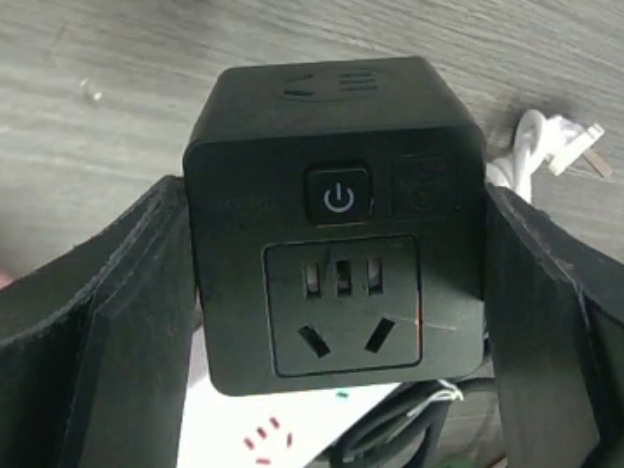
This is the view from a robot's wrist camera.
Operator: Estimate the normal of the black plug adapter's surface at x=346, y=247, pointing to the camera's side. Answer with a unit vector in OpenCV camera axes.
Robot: (0.01, 0.36, -0.93)
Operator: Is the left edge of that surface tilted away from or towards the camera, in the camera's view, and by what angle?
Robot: 3° towards.
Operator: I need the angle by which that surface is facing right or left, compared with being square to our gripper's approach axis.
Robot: 4° right.
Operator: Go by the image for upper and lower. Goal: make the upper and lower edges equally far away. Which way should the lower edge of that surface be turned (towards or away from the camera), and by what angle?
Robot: Turn it 22° towards the camera.
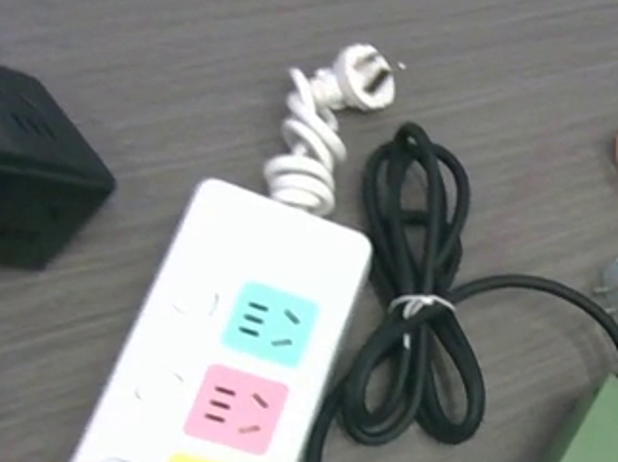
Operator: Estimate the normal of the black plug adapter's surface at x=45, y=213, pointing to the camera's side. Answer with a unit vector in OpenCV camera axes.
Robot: (0.51, 0.74, -0.43)
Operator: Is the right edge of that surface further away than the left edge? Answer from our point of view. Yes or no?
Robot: Yes.
